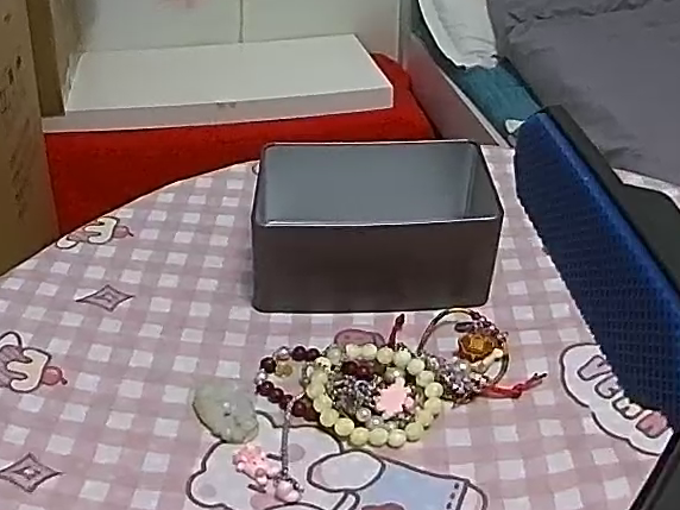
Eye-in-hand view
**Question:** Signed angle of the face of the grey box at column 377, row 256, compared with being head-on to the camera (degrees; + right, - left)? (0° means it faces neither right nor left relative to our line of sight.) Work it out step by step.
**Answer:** Normal (right, down, forward): x=0.03, y=0.61, z=-0.79
Result: 6

